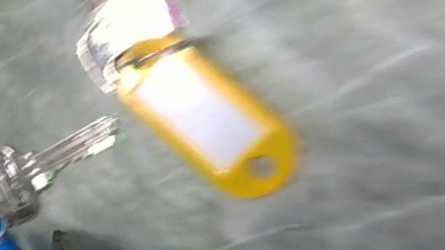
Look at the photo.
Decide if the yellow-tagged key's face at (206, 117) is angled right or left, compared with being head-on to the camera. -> left
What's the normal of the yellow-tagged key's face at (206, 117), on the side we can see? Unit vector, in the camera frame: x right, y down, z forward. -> (-0.22, 0.12, -0.97)
